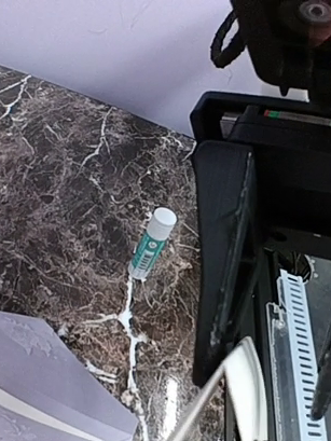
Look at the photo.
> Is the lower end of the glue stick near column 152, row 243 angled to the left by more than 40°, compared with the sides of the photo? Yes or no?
No.
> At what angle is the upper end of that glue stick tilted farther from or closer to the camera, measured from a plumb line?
Farther from the camera by 1°.
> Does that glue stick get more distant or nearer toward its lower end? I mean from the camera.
More distant.
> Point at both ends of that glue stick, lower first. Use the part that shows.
column 135, row 278 and column 169, row 209
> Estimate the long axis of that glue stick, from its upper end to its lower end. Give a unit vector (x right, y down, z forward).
(-0.35, 0.70, 0.62)
